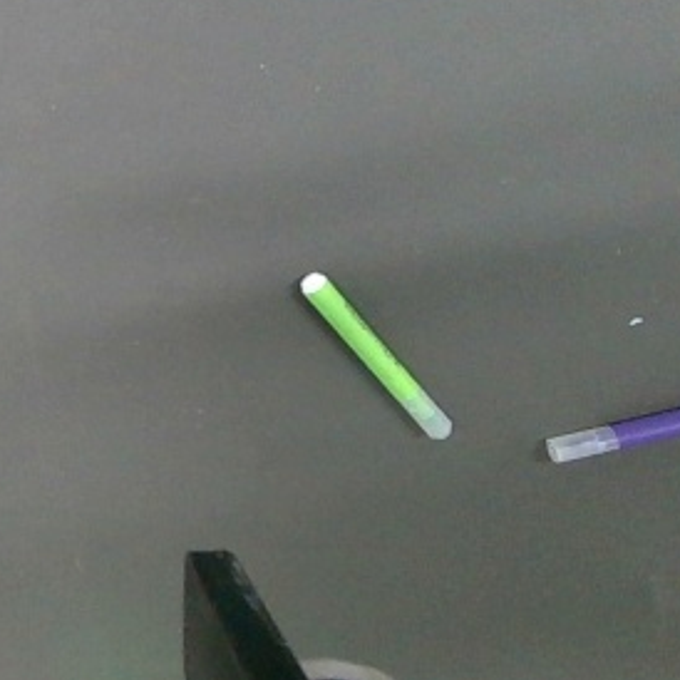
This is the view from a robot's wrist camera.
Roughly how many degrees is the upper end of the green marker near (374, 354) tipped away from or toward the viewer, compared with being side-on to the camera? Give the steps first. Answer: Ends: upper (306, 277); lower (446, 437)
Axis, lower to upper (right, down, forward): [-0.57, -0.68, -0.46]
Result: Toward by 29°.
